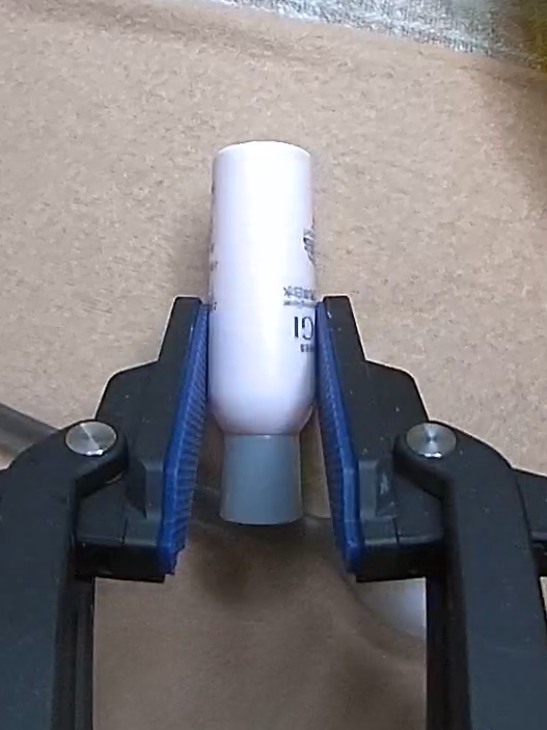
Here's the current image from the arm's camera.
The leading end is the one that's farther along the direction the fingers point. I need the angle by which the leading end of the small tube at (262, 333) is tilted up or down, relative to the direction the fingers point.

56° up

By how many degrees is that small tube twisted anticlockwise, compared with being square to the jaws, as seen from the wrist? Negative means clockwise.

-1

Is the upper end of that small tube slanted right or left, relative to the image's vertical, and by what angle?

1° right

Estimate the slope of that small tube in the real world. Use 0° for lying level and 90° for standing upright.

6°

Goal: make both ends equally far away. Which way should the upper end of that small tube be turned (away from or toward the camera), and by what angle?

turn it 3° toward the camera

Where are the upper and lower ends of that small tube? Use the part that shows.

(264, 141) and (259, 524)

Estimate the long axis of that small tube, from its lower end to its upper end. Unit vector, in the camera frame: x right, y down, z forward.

[0.01, -1.00, 0.00]

